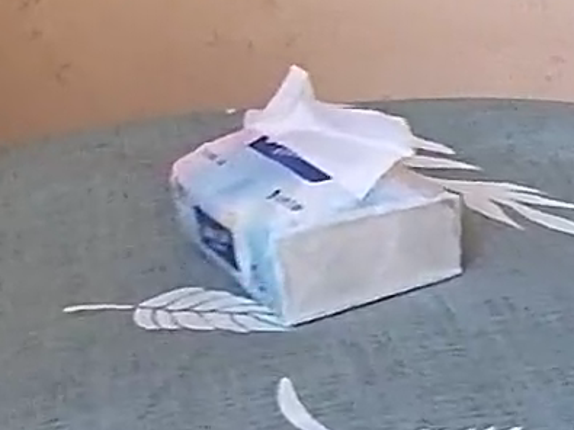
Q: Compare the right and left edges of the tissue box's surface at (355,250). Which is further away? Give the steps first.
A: Normal (right, down, forward): [0.43, 0.26, -0.87]
Result: the right edge
